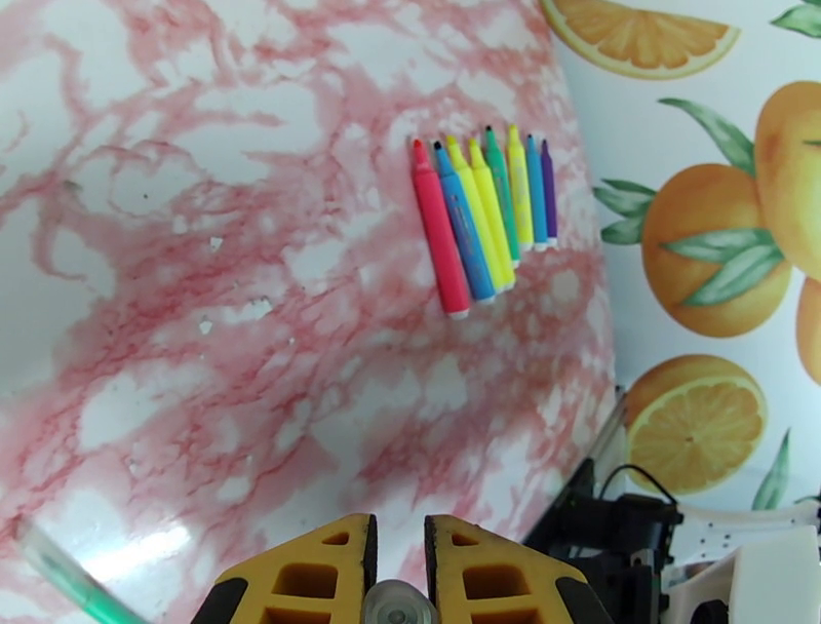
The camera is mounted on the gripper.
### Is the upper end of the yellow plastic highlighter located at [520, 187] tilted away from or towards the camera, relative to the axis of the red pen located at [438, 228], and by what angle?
away by 19 degrees

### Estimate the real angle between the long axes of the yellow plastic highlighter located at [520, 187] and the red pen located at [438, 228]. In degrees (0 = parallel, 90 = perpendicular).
20 degrees

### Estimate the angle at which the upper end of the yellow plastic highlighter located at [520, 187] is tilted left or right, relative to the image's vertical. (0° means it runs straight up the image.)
left by 7 degrees

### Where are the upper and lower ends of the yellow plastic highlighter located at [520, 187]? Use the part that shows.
[511, 125] and [527, 250]

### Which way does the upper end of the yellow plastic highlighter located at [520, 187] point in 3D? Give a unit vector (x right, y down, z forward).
[-0.05, -1.00, 0.04]

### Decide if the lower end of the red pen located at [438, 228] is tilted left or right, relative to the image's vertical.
right

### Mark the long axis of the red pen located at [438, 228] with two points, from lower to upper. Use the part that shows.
[459, 318] and [415, 140]

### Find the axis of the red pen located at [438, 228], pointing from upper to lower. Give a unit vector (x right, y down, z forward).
[0.24, 0.94, 0.25]

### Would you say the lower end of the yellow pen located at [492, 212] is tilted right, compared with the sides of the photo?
yes

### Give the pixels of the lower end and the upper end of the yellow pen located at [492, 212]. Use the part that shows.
[511, 288] and [471, 138]

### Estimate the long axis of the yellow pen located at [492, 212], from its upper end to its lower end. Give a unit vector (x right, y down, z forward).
[0.27, 0.94, 0.19]

